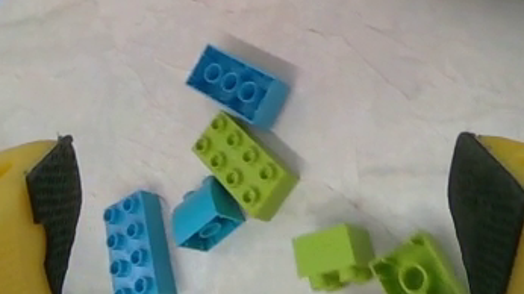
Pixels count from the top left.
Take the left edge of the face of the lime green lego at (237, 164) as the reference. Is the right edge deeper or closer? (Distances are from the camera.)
closer
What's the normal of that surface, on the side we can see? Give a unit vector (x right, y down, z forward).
(-0.48, -0.21, -0.85)
